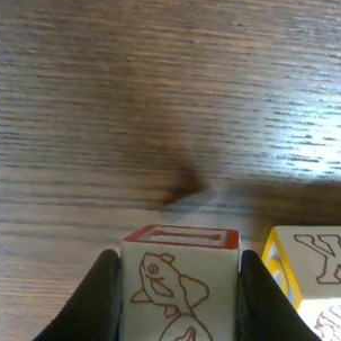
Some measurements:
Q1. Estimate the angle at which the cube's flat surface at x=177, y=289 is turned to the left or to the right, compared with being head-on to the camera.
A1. To the left by 3°.

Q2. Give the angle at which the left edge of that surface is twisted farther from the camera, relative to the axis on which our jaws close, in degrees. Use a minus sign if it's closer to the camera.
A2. 3

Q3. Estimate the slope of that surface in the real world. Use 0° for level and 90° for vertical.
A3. 33°.

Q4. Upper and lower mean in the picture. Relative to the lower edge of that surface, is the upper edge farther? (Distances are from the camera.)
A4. No.

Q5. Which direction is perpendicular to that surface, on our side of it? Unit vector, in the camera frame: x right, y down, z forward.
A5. [-0.07, 0.09, -0.99]

